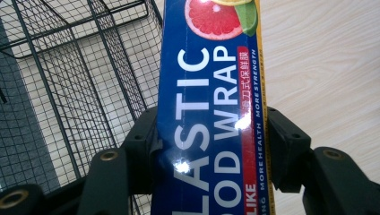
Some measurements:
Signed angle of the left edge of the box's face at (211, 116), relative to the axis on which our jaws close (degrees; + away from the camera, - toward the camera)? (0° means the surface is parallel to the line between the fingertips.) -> 5
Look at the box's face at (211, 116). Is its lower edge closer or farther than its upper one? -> Closer
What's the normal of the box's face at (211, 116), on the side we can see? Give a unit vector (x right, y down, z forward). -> [-0.08, -0.24, -0.97]
